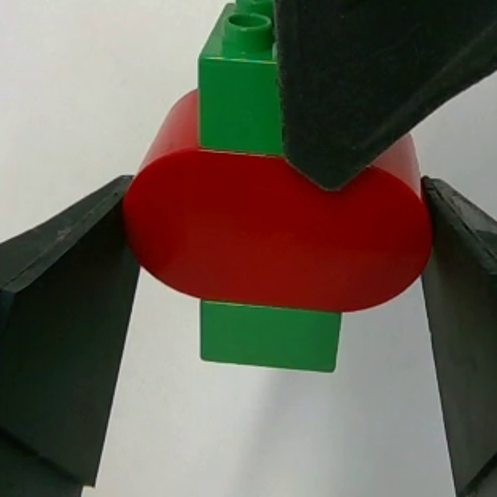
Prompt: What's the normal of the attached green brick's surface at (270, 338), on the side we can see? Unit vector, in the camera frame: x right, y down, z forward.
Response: x=-0.11, y=0.59, z=-0.80

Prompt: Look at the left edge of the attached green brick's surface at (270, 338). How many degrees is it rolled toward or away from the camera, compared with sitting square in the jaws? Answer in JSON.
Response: {"direction": "away", "degrees": 2}

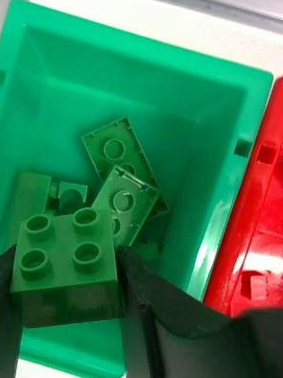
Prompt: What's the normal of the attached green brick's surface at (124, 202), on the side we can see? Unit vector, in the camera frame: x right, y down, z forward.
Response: x=0.21, y=-0.12, z=-0.97

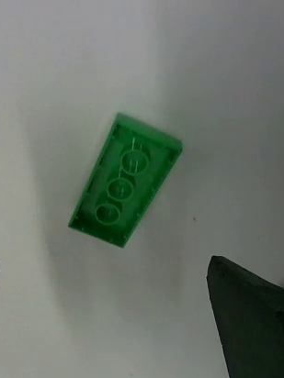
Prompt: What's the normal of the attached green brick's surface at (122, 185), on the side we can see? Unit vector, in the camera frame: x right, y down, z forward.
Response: x=-0.11, y=0.39, z=-0.92

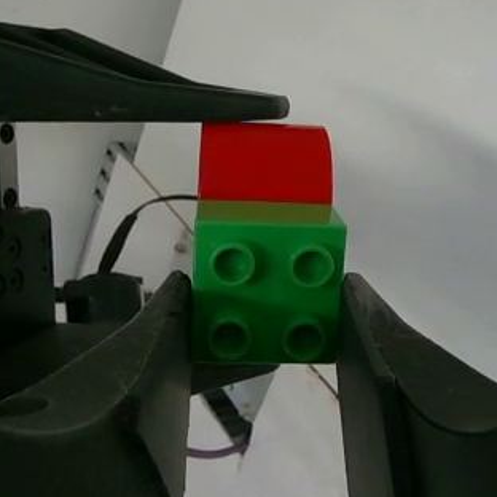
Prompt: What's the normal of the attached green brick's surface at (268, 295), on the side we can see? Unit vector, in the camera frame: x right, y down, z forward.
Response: x=-0.01, y=0.17, z=-0.99

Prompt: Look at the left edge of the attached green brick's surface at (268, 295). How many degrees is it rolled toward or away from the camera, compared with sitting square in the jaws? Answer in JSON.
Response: {"direction": "toward", "degrees": 2}

